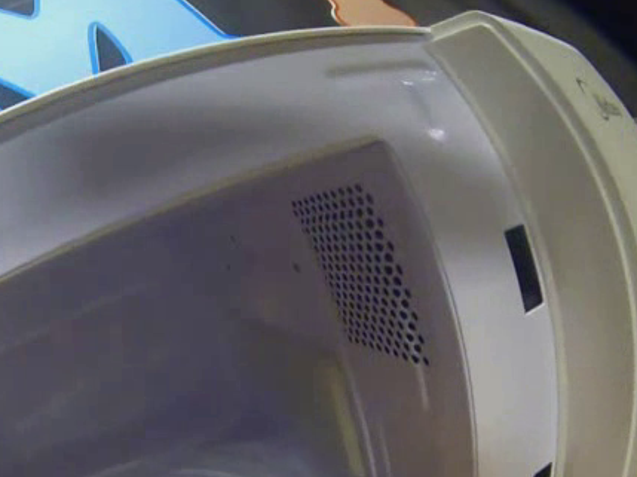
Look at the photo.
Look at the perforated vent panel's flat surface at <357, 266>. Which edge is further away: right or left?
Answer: Left.
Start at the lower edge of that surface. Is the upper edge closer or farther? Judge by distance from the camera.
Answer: Closer.
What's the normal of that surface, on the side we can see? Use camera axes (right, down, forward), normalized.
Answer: [-0.84, 0.32, -0.44]
